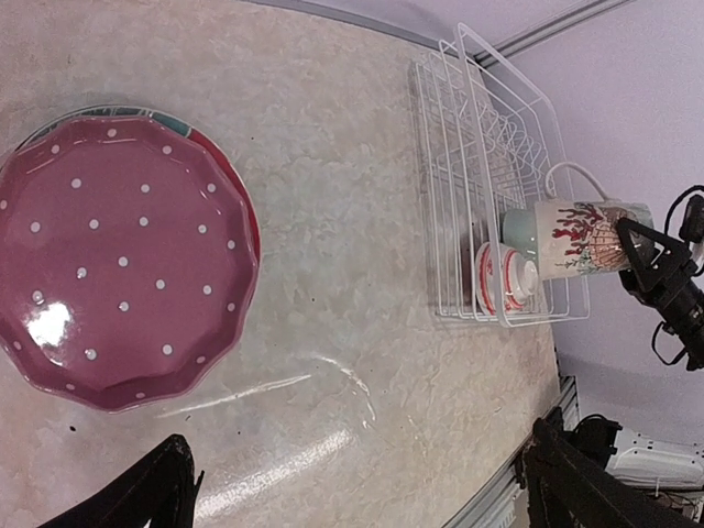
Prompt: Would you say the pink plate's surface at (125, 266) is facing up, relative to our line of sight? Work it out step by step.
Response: Normal (right, down, forward): x=0.64, y=-0.19, z=-0.74
Result: Yes

